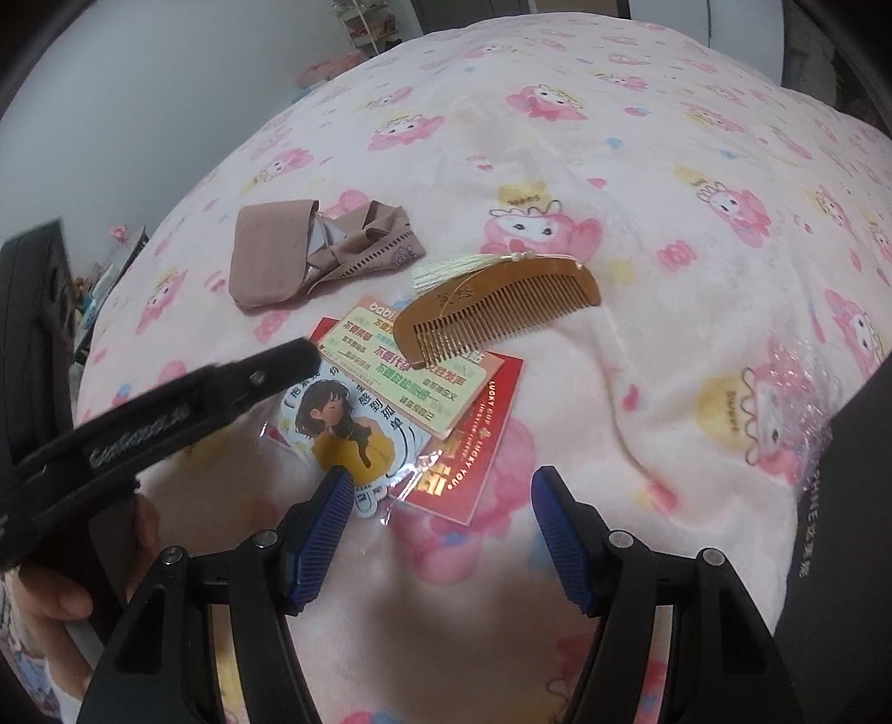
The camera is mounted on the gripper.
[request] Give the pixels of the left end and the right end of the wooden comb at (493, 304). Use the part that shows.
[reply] (395, 341) and (591, 270)
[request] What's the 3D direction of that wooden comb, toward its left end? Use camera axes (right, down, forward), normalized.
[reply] x=-0.93, y=0.35, z=0.05
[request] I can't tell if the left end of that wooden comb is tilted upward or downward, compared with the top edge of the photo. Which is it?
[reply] downward
